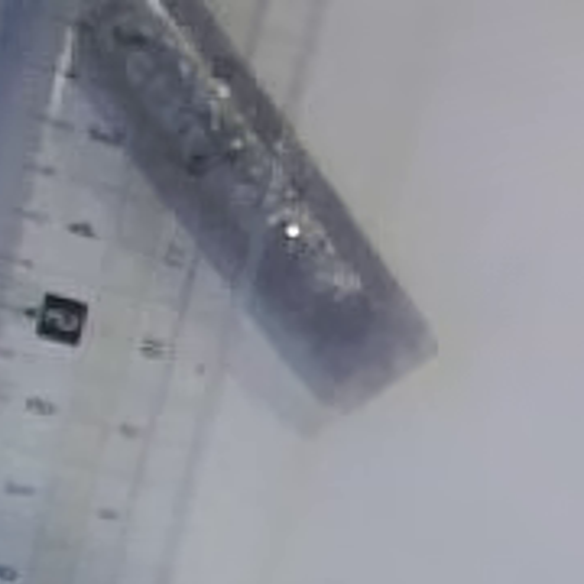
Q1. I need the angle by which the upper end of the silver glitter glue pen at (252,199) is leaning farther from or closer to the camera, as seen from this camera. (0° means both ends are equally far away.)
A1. 12° closer.

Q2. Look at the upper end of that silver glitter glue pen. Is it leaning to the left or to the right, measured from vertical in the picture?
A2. Left.

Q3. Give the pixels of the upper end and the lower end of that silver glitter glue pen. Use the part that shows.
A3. (95,1) and (397,383)

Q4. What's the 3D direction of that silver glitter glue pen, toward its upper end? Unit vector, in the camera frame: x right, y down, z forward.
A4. (-0.62, -0.74, -0.26)

